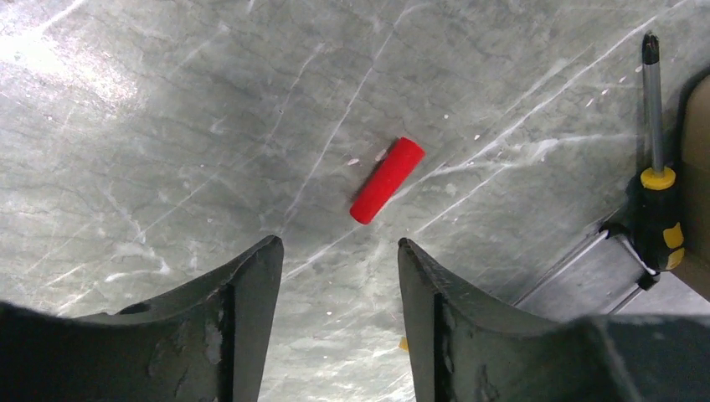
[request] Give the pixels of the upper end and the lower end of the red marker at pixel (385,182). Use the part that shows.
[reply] (415,143) and (356,220)
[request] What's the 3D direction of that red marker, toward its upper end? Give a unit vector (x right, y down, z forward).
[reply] (0.57, -0.76, -0.33)
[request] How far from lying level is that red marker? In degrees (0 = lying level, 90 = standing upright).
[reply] 1 deg
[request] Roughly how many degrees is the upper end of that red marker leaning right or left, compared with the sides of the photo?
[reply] Right by 38 deg
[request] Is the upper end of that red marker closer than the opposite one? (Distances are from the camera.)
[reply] Yes
